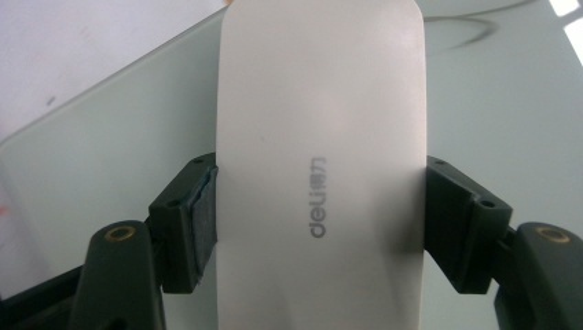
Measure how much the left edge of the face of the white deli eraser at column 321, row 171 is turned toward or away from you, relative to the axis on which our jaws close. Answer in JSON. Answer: {"direction": "away", "degrees": 2}
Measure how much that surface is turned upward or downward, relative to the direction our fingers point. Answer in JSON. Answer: {"direction": "up", "degrees": 18}
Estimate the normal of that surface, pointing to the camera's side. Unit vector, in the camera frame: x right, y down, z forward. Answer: [-0.03, -0.01, -1.00]
